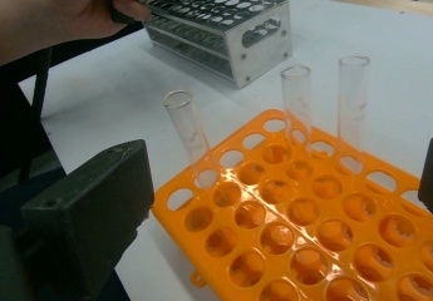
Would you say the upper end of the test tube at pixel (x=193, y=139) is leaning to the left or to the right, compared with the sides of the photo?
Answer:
to the left
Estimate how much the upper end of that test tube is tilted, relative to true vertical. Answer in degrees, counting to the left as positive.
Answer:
-3
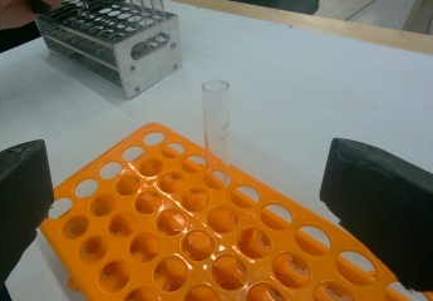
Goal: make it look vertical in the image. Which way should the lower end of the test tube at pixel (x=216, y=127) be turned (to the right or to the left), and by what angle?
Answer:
turn it 3 deg to the left
